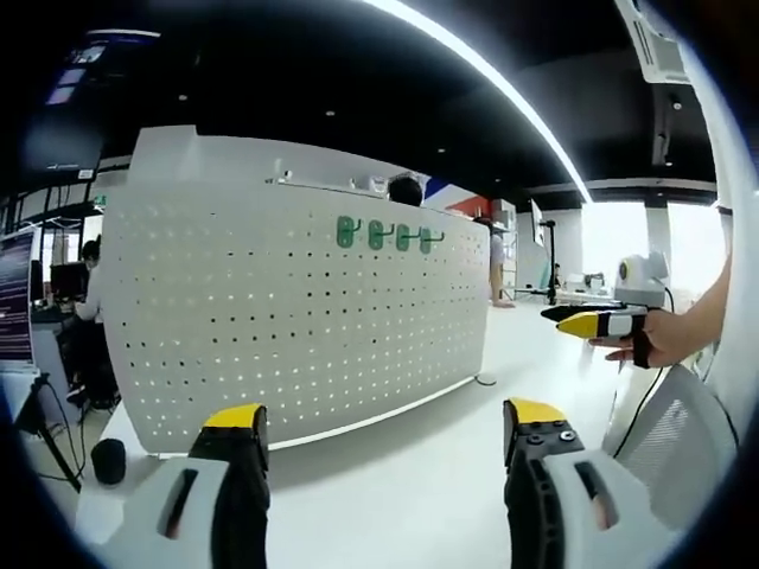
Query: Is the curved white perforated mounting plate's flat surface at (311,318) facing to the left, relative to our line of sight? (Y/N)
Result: N
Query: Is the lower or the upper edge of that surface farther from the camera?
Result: Lower.
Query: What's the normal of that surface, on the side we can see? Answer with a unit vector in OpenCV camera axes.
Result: (0.56, 0.07, -0.83)
